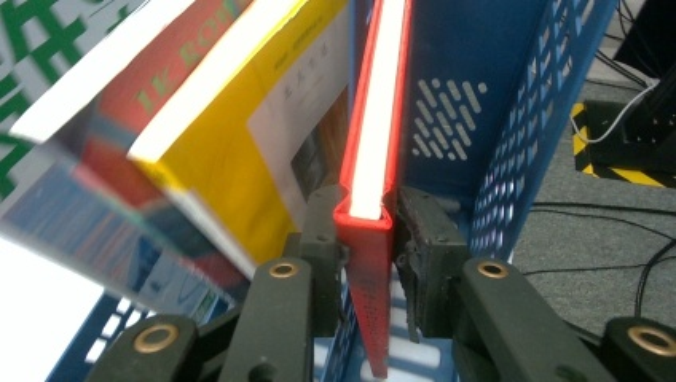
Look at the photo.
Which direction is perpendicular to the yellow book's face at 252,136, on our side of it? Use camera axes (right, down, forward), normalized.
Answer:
[0.88, 0.30, -0.37]
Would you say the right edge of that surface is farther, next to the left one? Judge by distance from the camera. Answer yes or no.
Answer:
yes
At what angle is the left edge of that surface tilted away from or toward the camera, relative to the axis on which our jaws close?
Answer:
61 degrees toward the camera
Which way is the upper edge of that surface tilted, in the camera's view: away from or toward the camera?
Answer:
toward the camera
